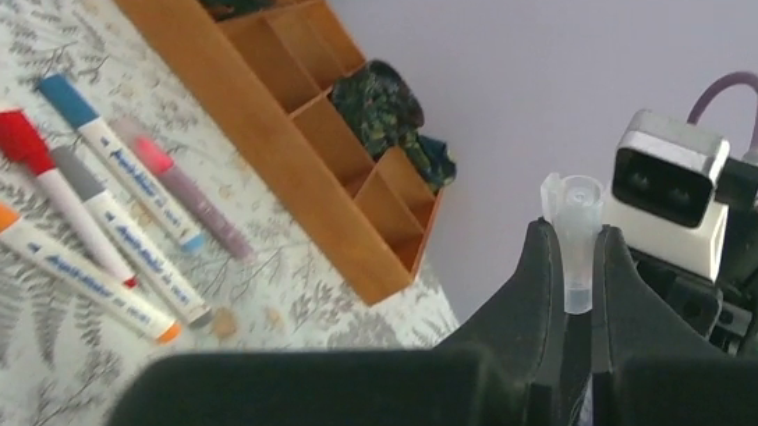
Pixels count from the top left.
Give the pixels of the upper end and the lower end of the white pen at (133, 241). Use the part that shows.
(53, 149) and (204, 324)
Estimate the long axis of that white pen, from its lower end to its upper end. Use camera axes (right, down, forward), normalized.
x=-0.56, y=-0.82, z=-0.14
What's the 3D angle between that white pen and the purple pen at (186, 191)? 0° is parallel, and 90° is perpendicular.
5°
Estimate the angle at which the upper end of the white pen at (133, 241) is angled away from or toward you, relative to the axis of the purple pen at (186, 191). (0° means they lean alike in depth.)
Away by 2°
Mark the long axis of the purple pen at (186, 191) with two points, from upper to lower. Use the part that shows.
(117, 119) and (248, 256)
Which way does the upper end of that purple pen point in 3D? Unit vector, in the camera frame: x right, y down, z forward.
x=-0.61, y=-0.77, z=-0.20
